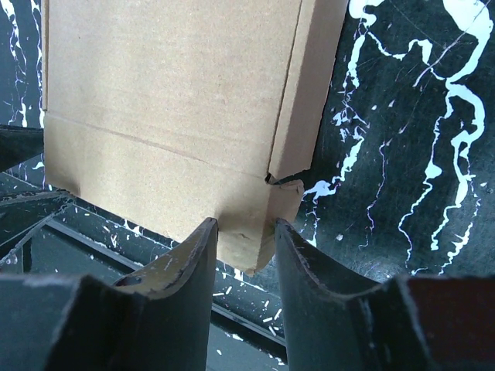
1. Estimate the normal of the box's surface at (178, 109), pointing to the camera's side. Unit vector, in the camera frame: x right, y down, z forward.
[-0.48, 0.13, -0.87]
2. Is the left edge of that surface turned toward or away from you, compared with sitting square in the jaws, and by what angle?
28 degrees away
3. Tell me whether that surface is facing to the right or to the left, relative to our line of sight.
Left
